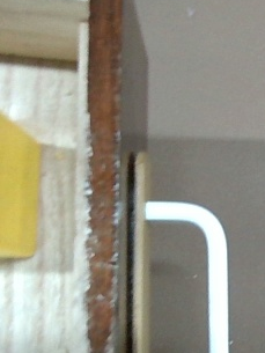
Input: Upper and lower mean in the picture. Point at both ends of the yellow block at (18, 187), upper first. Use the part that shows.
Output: (17, 115) and (19, 256)
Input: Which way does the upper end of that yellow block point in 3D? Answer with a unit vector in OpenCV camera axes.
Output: x=0.02, y=-1.00, z=0.04
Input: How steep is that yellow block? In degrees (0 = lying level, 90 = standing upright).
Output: 9 deg.
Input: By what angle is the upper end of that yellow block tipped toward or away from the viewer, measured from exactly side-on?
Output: Away from the viewer by 1 deg.
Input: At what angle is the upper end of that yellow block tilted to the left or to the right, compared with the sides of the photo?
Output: To the left by 1 deg.
